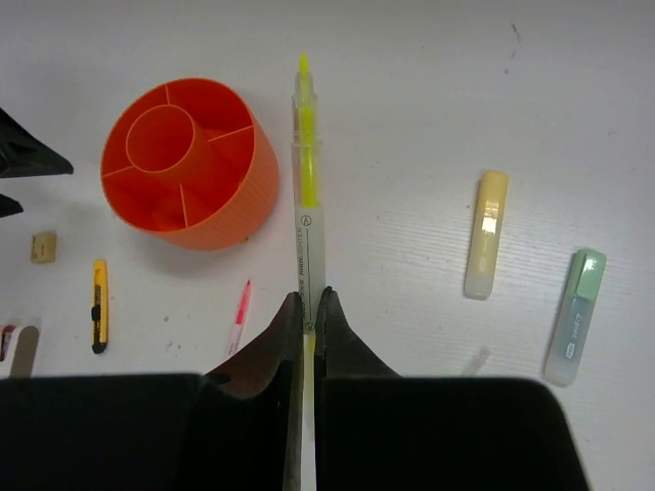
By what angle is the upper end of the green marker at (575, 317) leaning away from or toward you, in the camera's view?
Away by 10°
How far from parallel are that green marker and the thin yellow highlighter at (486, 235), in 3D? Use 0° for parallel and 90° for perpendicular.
9°
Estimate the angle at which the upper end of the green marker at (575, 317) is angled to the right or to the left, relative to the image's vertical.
Right by 16°
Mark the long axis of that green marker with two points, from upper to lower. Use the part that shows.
(594, 250) and (557, 384)
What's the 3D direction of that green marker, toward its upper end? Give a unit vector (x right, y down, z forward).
(0.35, -0.92, 0.15)
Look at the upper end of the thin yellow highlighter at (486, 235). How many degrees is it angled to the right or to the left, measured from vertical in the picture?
Right by 8°
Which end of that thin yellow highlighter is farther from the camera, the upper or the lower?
Upper
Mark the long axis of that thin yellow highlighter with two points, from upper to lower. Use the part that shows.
(494, 171) and (477, 299)
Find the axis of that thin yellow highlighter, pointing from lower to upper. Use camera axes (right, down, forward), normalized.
(0.20, -0.96, 0.17)
